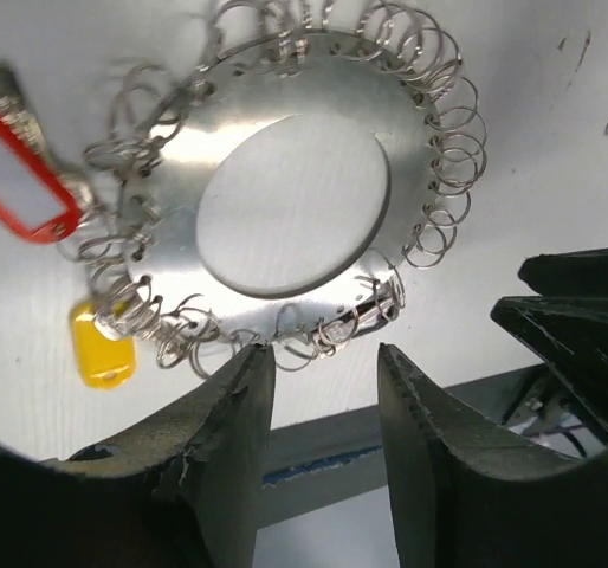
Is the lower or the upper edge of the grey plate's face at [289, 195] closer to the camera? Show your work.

Normal (right, down, forward): x=0.41, y=0.62, z=-0.67
Result: upper

